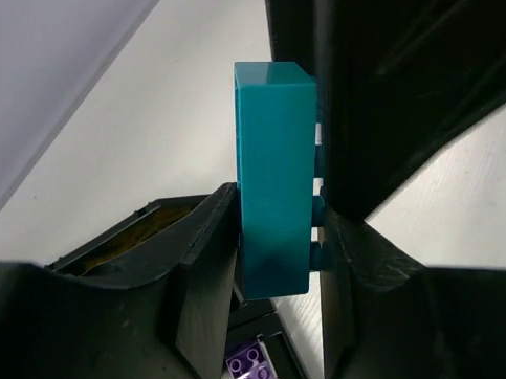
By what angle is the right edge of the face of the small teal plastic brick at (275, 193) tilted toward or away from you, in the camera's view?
Away from me by 3°.

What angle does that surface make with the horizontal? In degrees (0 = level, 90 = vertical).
48°.

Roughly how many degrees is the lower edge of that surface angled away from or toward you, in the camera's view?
Away from me by 27°.

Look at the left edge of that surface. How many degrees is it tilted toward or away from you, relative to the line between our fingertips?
Toward me by 5°.

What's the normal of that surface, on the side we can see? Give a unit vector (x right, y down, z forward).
(0.00, 0.44, -0.90)

